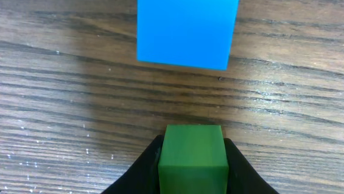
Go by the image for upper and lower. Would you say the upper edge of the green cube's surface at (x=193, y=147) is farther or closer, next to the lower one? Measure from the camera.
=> farther
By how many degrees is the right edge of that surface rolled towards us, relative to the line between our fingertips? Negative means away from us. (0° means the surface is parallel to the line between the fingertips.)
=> -1
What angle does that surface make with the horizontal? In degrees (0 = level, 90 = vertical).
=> 83 degrees
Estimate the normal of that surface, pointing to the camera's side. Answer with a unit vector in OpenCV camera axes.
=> (-0.02, -0.85, -0.53)
